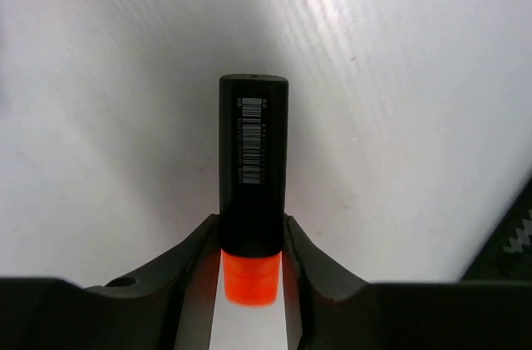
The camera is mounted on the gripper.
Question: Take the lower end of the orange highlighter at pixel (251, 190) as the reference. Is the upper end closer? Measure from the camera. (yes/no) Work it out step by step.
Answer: Ends: upper (250, 75); lower (251, 307)
Axis, lower to upper (right, down, forward): [0.01, -0.96, -0.28]
Result: yes

